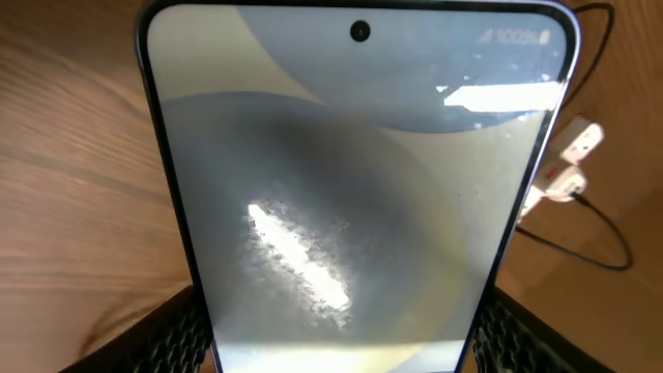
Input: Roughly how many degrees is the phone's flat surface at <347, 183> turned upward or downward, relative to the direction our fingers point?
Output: 1° down
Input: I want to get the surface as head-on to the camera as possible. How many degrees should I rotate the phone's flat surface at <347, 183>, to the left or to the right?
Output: Turn it 3° left
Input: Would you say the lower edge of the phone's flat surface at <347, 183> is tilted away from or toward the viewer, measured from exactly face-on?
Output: Away
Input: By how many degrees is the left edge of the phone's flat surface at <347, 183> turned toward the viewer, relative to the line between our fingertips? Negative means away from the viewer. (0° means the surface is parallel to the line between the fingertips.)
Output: 1
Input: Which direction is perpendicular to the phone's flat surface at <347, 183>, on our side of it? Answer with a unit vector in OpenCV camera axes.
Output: x=0.01, y=0.46, z=-0.89
